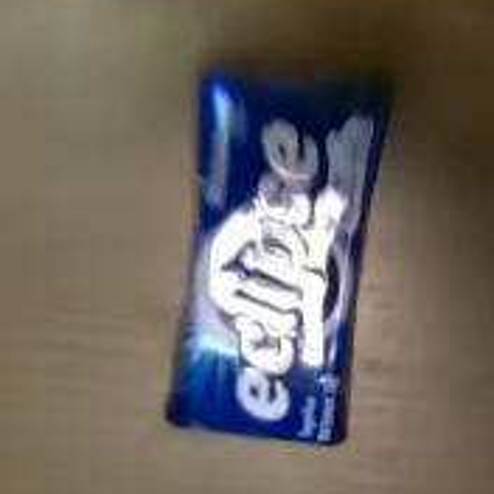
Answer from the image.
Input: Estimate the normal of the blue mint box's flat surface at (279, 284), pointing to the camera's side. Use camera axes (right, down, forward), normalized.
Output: (-0.07, 0.29, -0.96)
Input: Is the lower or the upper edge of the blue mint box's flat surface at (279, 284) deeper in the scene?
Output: lower
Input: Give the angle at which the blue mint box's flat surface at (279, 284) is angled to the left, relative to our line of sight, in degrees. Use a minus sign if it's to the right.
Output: 2
